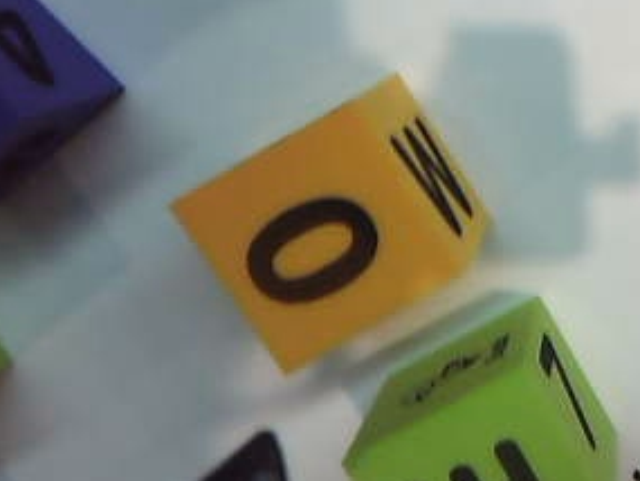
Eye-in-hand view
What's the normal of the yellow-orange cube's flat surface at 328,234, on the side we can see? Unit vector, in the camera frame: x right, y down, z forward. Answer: x=-0.25, y=0.29, z=-0.93
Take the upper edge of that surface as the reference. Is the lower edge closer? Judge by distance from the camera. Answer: No
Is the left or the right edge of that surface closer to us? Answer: The right edge
